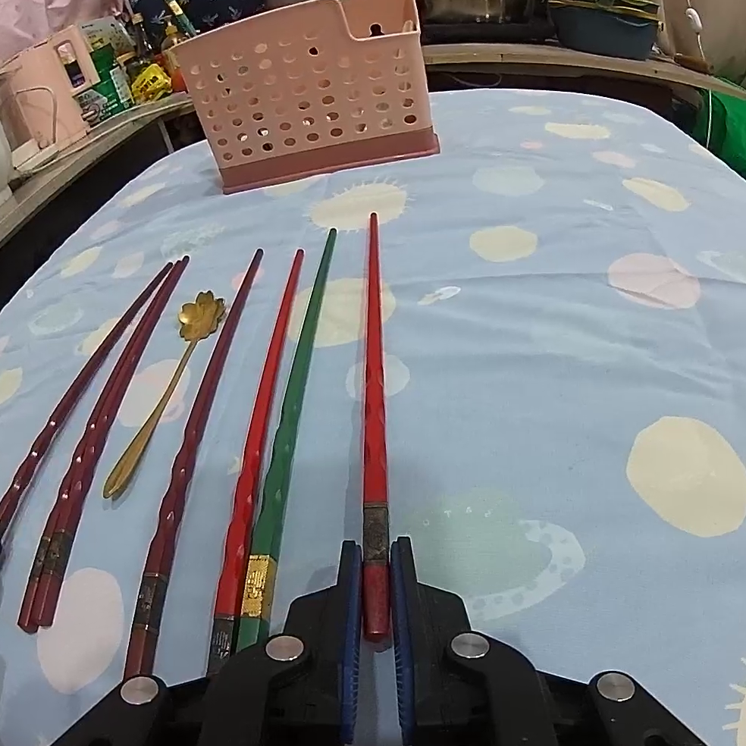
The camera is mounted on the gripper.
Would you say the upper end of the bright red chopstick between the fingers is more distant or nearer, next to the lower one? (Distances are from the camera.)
More distant.
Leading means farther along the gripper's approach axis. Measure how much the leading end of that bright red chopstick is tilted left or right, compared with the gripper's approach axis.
Left by 1°.
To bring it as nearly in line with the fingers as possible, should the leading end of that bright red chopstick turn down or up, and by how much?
Turn it down by 35°.
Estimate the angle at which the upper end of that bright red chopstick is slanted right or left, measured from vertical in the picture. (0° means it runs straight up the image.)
0°.
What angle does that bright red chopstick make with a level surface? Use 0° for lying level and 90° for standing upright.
4°.
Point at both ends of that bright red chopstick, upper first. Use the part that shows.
373,213 and 376,650
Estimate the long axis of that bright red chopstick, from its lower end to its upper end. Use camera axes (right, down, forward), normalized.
[0.00, -0.66, 0.75]
